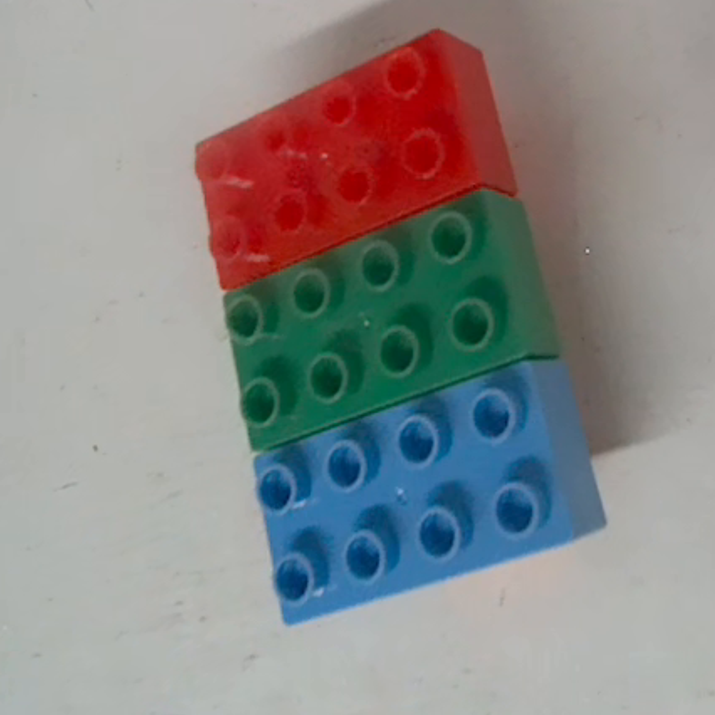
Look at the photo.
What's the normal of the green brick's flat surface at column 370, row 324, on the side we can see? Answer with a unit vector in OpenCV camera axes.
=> [-0.50, -0.02, -0.87]
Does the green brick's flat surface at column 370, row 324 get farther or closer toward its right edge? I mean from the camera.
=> Closer.
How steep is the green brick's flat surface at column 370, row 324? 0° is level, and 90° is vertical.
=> 0°.
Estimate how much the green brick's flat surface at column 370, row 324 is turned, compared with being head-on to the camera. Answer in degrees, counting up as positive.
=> 3
